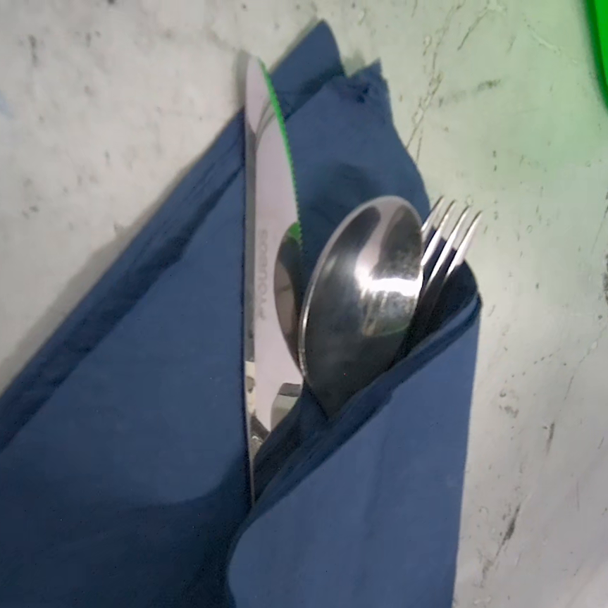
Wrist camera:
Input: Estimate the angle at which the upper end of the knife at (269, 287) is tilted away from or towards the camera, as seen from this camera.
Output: Away by 7 degrees
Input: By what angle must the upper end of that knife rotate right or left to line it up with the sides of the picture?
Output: Turn it left by 1 degree
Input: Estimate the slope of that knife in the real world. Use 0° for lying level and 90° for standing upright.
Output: 0 degrees
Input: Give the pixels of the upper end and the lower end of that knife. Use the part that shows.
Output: (272, 56) and (266, 478)
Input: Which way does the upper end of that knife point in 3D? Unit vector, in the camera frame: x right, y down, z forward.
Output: [0.01, -1.00, 0.08]
